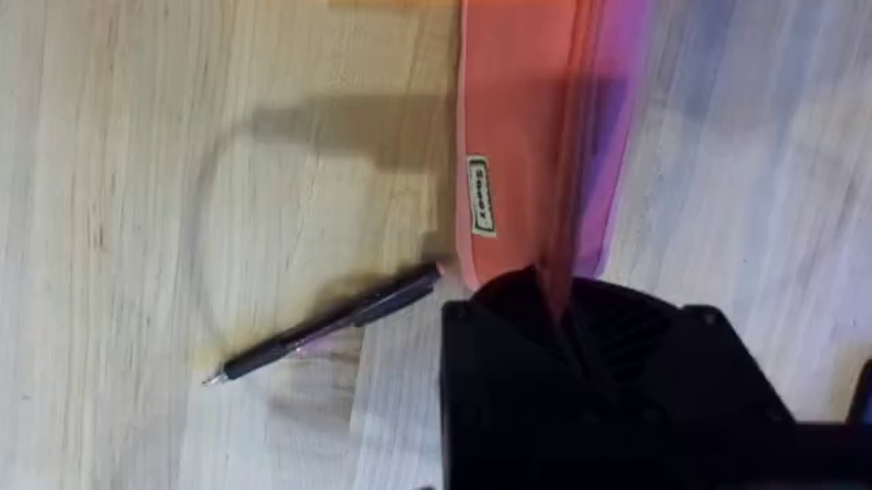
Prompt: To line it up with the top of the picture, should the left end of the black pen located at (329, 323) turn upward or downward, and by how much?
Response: Turn it 24 deg up

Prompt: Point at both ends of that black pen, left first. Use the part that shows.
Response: (202, 380) and (441, 273)

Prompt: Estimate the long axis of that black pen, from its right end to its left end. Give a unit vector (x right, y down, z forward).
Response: [-0.91, 0.41, 0.03]

